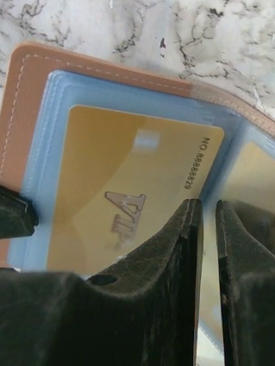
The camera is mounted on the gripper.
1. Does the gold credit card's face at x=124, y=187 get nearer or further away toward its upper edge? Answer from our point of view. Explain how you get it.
Normal (right, down, forward): (0.04, 0.58, -0.81)
Result: Nearer.
